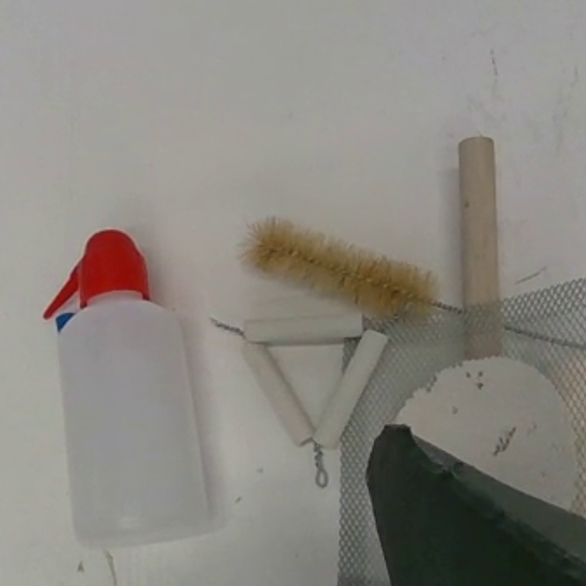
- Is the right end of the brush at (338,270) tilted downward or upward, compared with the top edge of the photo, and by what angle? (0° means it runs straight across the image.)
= 21° downward
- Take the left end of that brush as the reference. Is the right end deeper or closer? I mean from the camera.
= closer
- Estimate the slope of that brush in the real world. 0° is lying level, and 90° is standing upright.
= 2°
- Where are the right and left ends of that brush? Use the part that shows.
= (431,307) and (247,235)
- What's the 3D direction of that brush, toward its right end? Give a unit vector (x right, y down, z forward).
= (0.85, 0.36, -0.38)
